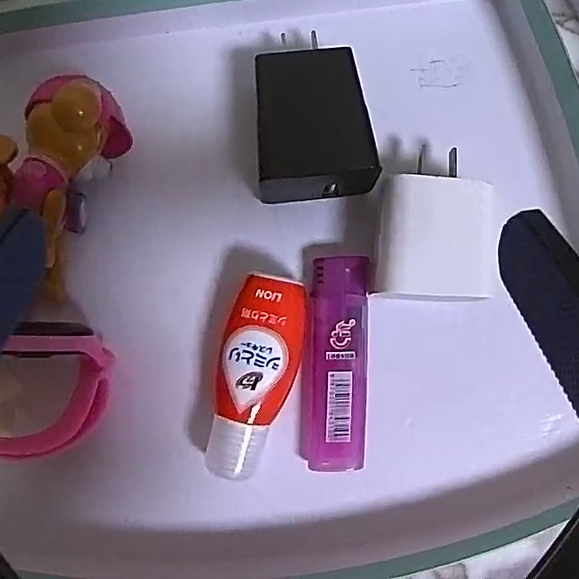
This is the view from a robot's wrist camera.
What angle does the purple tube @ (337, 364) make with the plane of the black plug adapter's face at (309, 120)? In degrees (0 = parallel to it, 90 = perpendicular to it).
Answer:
4 deg
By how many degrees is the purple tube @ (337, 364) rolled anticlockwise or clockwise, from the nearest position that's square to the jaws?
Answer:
4 deg clockwise
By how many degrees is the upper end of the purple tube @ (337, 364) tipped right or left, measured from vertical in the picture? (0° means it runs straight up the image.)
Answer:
3 deg right
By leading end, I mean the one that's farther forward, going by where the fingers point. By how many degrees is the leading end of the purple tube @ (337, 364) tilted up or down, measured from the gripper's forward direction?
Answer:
48 deg up
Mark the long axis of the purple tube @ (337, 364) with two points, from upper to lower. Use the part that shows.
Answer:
(341, 256) and (331, 471)
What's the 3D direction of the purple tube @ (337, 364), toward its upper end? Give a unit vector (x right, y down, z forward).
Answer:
[0.04, -1.00, 0.04]
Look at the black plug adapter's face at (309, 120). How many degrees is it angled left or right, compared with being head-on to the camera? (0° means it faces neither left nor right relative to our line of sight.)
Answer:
2 deg right
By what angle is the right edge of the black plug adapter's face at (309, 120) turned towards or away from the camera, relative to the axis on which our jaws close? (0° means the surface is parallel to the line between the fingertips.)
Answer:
2 deg towards
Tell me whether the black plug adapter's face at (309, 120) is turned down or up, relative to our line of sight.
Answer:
Up
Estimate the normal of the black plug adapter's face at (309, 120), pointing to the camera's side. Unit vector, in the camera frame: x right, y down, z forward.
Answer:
[0.01, -0.11, -0.99]
